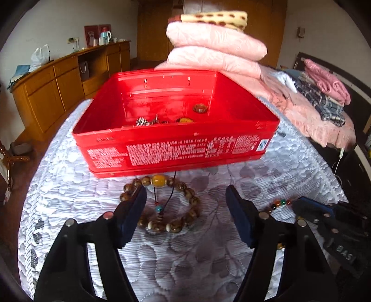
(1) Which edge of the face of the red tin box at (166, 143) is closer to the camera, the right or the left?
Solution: the left edge
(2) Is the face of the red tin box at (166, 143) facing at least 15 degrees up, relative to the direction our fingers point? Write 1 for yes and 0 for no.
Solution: 0
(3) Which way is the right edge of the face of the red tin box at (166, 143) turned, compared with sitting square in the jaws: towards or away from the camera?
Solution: away from the camera
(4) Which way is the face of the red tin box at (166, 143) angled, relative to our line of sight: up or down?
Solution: down
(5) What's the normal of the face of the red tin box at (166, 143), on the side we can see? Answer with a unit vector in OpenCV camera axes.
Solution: [0.21, 0.69, -0.69]
